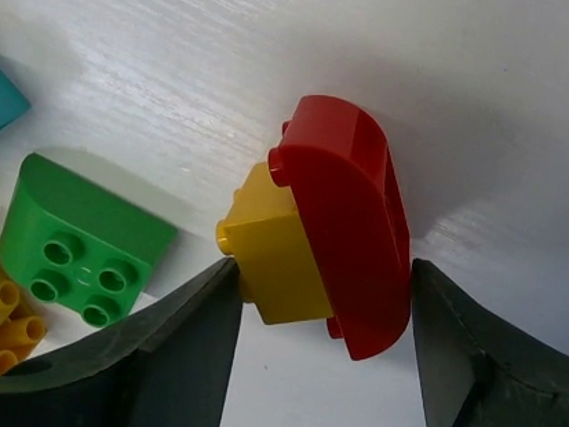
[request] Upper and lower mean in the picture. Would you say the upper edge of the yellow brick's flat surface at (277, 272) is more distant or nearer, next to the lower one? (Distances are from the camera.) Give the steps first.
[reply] Normal (right, down, forward): (-0.19, 0.55, -0.81)
Result: nearer
